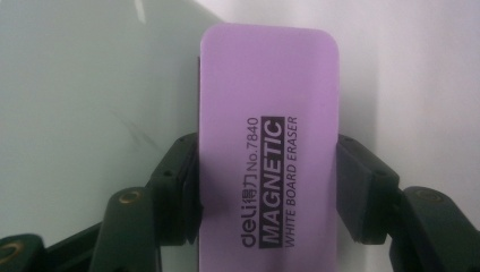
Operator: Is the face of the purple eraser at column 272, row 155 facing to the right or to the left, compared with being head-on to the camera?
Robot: Right.
